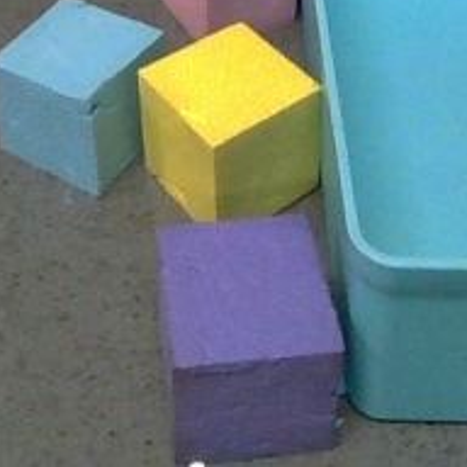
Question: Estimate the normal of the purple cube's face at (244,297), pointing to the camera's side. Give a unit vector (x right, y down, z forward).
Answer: (0.03, -0.66, -0.75)

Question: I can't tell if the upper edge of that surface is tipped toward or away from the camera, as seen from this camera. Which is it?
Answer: Away.

